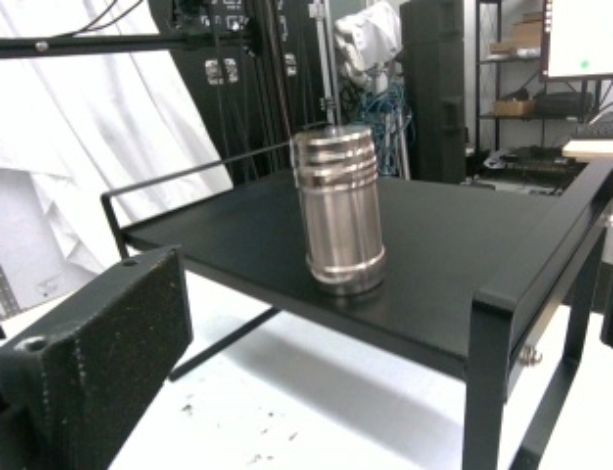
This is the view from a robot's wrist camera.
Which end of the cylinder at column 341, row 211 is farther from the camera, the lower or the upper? The lower end.
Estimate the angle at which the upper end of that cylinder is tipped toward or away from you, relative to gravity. Away from me by 2 degrees.
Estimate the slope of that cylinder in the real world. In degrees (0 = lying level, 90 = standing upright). 88 degrees.
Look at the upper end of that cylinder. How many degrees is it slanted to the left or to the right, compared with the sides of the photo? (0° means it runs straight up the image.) To the left by 8 degrees.
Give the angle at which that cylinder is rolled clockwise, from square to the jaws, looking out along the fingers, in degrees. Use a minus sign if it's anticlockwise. -8
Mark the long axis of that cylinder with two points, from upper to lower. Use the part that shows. column 329, row 125 and column 353, row 294
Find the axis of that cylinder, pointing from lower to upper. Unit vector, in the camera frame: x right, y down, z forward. [-0.17, -0.92, -0.34]
